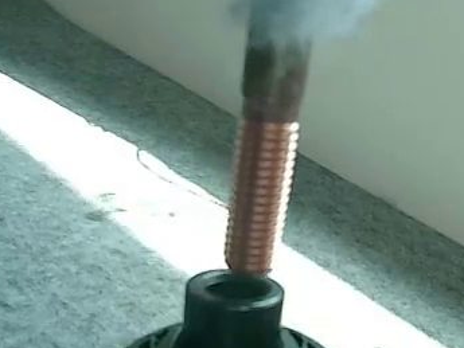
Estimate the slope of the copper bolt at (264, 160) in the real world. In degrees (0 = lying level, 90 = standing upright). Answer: 81 deg.
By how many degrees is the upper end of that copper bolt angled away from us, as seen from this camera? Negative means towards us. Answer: -24
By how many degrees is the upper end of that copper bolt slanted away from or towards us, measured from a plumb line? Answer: Away by 1 deg.
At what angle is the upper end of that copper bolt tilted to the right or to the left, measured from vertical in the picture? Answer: Right by 8 deg.
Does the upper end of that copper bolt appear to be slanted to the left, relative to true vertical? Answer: Yes.
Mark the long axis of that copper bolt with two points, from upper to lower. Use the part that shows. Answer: (280, 42) and (249, 272)
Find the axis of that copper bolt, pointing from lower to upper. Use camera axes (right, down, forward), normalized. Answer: (0.10, -0.90, -0.43)
